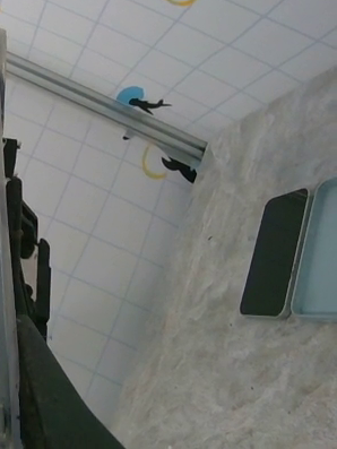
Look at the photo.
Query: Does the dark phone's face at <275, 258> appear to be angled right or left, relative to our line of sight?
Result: left
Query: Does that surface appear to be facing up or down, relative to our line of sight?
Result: up
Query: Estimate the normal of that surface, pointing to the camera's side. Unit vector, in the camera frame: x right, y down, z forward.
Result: [-0.85, -0.39, -0.36]
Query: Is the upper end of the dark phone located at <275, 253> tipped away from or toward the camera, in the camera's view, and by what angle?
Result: 20° away
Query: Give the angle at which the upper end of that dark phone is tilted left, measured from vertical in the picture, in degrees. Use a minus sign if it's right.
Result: -13
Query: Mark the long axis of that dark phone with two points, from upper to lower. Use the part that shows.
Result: <290, 186> and <260, 320>
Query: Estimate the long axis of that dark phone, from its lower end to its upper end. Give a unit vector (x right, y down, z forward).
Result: [0.28, -0.90, 0.33]
